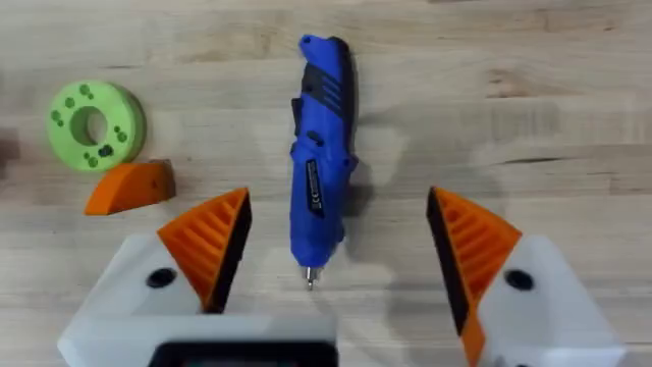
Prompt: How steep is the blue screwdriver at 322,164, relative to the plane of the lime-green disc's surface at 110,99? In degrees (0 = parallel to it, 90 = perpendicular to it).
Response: 3 deg

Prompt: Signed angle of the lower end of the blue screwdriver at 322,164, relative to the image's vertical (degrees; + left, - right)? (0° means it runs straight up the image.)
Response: 6

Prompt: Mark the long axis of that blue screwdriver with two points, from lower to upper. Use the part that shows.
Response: 309,289 and 335,37

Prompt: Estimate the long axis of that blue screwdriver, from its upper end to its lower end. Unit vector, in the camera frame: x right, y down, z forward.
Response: (-0.10, 0.99, 0.03)

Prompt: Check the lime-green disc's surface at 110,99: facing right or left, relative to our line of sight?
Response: left

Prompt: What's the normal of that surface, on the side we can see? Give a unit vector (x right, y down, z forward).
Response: (-0.09, 0.08, -0.99)

